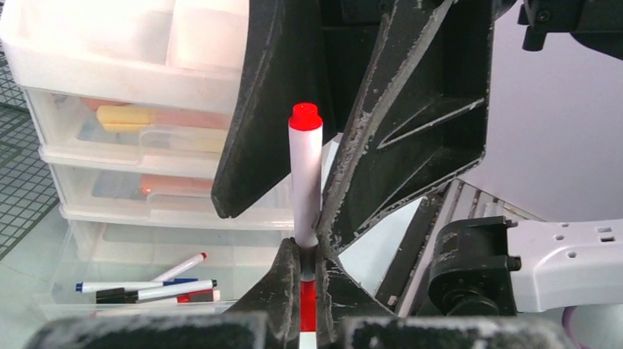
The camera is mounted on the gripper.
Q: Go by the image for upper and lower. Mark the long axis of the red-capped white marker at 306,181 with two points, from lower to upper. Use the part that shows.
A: 306,257 and 306,103
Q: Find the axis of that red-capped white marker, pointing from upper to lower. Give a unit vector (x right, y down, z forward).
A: (-0.01, 0.87, 0.50)
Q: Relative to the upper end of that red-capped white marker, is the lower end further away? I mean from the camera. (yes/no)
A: yes
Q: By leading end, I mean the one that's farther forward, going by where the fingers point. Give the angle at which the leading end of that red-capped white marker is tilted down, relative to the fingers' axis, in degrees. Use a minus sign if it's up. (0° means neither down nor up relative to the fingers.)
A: -74
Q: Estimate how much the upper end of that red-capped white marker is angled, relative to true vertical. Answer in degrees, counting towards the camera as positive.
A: -8
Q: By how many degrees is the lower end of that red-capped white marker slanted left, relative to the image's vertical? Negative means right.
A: 0
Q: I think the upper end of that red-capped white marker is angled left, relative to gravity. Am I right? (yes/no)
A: yes
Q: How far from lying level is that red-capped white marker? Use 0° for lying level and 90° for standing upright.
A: 75 degrees
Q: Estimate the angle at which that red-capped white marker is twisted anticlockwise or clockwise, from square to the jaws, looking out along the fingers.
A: clockwise by 2 degrees
